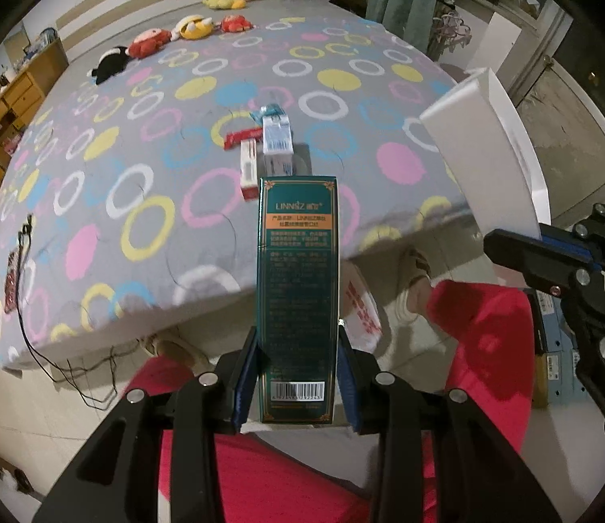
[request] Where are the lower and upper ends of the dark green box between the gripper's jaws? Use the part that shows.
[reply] [303, 424] and [294, 176]
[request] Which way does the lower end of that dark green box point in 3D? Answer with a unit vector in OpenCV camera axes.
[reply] x=0.04, y=1.00, z=-0.07
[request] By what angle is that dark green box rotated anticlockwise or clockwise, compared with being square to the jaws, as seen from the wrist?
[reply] anticlockwise by 3 degrees
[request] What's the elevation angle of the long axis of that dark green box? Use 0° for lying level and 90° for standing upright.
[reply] 15 degrees
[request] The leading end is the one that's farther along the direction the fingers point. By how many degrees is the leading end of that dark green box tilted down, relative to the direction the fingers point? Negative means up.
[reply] -73
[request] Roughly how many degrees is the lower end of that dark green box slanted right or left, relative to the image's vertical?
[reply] right by 2 degrees
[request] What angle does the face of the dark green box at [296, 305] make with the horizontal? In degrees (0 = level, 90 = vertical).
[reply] 15 degrees
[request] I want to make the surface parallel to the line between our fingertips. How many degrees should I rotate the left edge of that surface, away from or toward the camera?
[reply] turn it away from the camera by 1 degree
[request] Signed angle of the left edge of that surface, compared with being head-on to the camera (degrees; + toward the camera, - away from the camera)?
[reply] 1
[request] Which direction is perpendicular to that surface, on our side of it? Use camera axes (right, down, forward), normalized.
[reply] x=0.04, y=-0.07, z=-1.00
